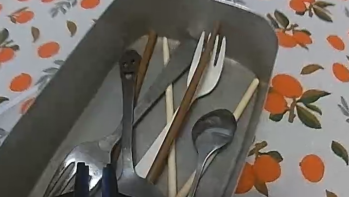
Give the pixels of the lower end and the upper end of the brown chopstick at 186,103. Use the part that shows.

149,181 and 218,24

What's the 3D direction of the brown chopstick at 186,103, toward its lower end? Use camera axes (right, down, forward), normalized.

x=-0.38, y=0.82, z=-0.43

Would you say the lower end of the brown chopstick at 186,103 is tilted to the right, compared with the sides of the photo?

No

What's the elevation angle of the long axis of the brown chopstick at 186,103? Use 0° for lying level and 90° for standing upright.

7 degrees

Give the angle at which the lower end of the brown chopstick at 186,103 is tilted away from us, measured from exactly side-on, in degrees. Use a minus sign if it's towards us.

-28

